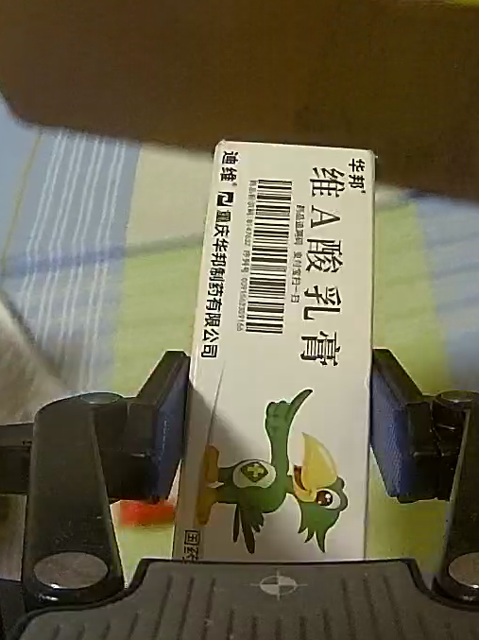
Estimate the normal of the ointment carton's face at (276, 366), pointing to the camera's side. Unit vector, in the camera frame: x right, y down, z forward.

x=-0.05, y=-0.30, z=-0.95

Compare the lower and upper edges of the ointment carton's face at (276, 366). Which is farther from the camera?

upper

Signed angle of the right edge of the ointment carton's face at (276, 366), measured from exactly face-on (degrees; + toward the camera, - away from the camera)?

0

